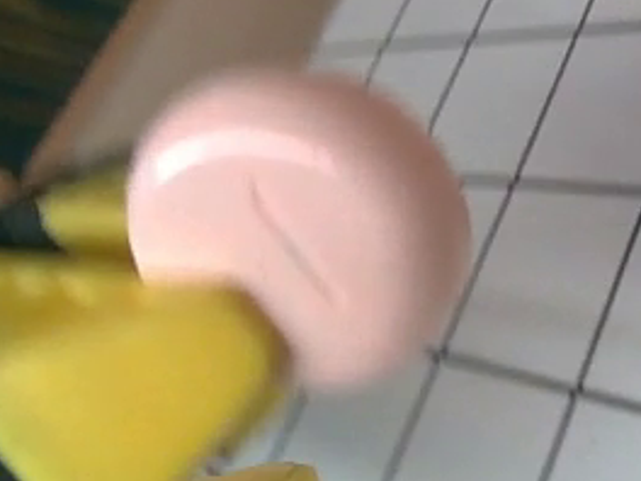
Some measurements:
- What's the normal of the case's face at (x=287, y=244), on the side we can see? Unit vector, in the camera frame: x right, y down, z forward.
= [-0.48, 0.40, -0.78]
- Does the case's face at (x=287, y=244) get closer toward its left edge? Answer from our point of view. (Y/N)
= N
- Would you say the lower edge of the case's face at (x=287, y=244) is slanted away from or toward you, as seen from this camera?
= Away.
